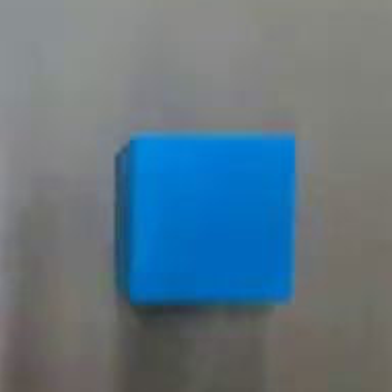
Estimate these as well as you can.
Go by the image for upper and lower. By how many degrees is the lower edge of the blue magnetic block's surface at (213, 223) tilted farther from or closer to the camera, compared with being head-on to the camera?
Closer by 2 deg

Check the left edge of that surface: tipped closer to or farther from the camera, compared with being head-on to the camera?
Closer

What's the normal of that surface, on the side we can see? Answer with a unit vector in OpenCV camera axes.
(0.18, -0.07, -0.98)

